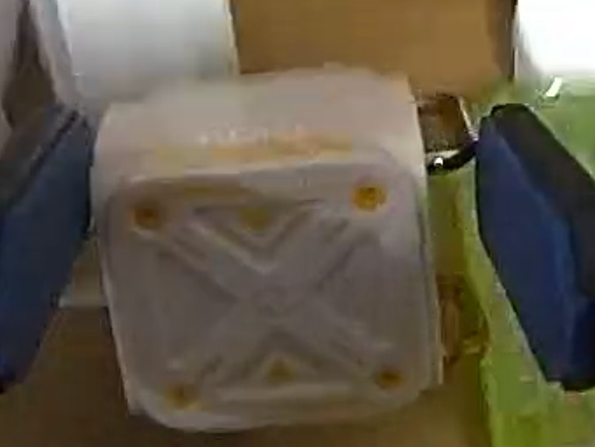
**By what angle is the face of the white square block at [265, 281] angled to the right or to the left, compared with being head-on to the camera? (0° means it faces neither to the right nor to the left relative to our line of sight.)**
To the right by 2 degrees.

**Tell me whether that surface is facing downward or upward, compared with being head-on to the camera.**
Downward.

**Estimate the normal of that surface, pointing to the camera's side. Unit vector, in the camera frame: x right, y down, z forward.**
[0.06, 0.34, -0.94]

